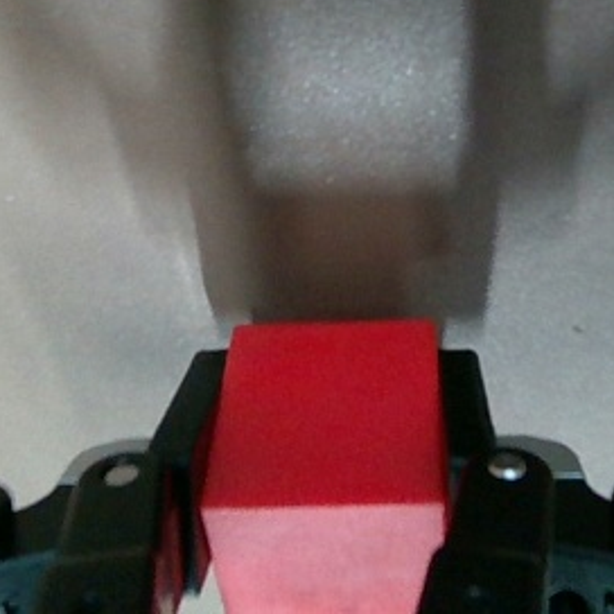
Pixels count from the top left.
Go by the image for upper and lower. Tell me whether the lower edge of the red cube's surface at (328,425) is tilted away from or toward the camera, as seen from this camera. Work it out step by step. Normal (right, down, forward): x=-0.07, y=-0.68, z=-0.73
Result: Toward the camera
